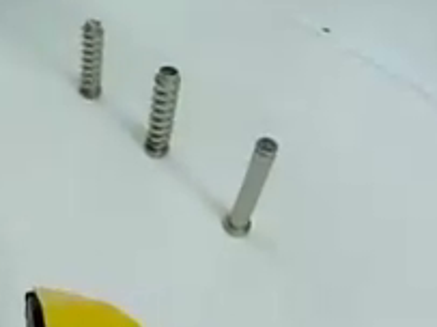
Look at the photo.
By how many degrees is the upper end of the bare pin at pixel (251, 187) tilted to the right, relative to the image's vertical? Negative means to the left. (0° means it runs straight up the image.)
21
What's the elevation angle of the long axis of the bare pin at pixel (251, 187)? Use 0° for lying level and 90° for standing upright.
89 degrees.
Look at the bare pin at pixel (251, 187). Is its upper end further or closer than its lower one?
Closer.
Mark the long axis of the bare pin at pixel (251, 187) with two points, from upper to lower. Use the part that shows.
(269, 137) and (231, 235)
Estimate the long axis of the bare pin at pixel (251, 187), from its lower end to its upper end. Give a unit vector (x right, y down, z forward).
(0.22, -0.73, -0.64)
